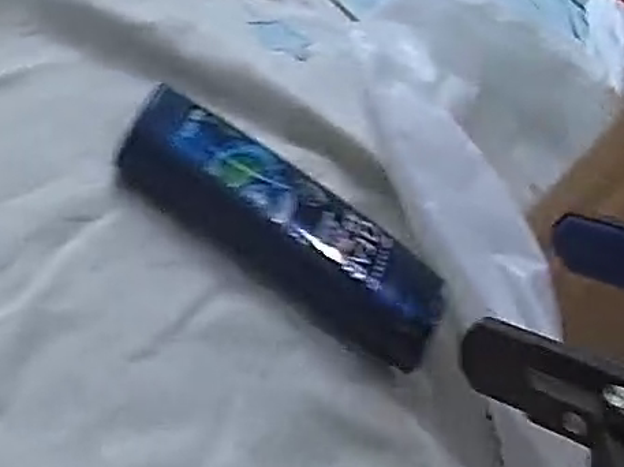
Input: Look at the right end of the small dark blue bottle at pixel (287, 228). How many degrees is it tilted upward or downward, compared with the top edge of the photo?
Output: Down by 37 degrees.
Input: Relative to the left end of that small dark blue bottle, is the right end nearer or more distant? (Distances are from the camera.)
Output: More distant.
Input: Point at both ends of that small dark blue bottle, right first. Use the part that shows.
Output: (431, 343) and (135, 123)
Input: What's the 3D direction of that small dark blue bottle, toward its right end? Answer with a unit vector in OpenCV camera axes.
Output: x=0.81, y=0.55, z=0.18
